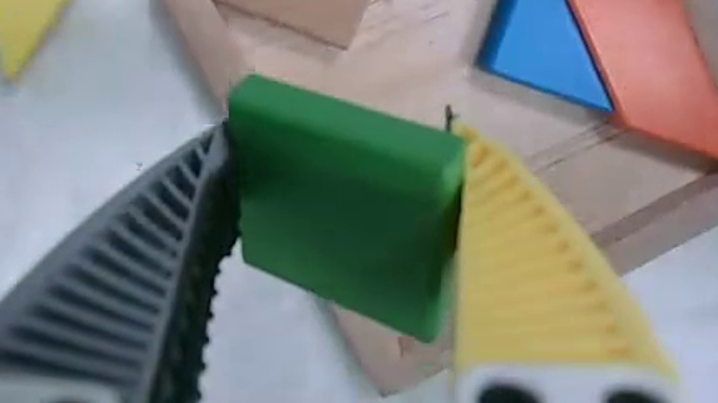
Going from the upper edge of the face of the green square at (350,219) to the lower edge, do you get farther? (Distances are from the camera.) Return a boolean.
true
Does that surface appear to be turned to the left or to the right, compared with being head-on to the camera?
to the left
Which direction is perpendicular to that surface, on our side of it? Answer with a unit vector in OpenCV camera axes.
(-0.35, 0.61, -0.71)
